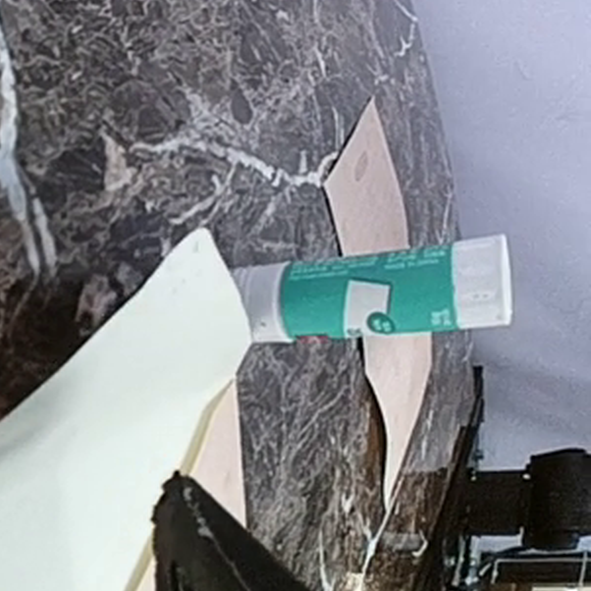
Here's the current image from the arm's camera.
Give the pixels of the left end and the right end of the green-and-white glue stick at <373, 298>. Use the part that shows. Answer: <235, 310> and <510, 280>
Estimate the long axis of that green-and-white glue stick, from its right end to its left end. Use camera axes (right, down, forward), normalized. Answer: x=-0.92, y=0.07, z=0.37
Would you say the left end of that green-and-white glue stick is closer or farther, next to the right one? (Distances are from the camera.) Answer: farther
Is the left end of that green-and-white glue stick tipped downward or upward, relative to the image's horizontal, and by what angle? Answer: 6 deg down
